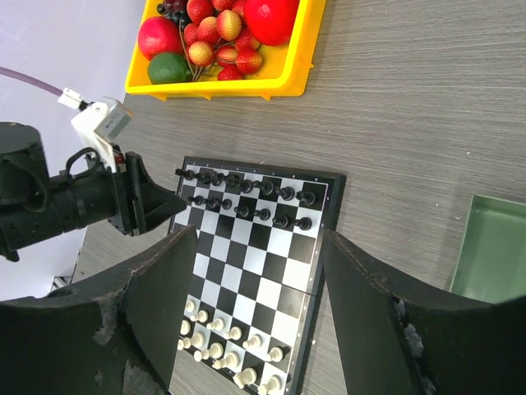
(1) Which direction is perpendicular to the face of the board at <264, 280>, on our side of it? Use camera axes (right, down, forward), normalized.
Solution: (-0.58, -0.15, -0.80)
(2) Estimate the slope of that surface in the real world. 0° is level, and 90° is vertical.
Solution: 1 degree
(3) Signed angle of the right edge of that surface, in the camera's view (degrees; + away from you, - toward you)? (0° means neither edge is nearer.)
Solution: -35
